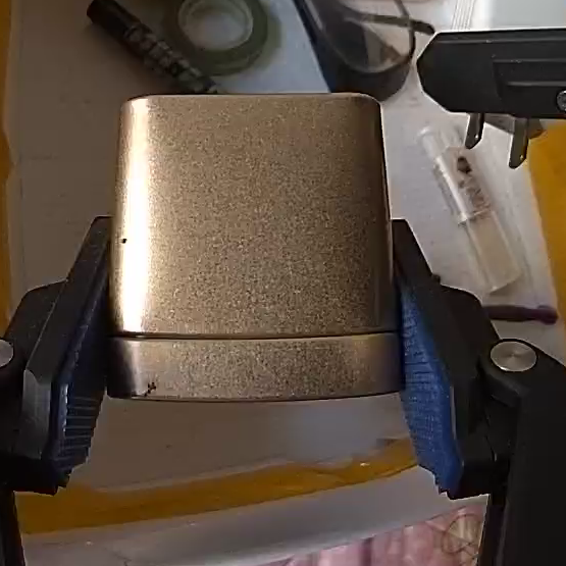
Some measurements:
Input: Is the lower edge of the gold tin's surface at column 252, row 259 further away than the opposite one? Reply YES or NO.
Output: NO
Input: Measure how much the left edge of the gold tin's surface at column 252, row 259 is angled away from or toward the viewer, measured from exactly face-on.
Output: Toward by 3°.
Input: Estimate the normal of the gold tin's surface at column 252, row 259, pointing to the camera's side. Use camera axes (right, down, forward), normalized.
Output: (0.09, -0.12, -0.99)
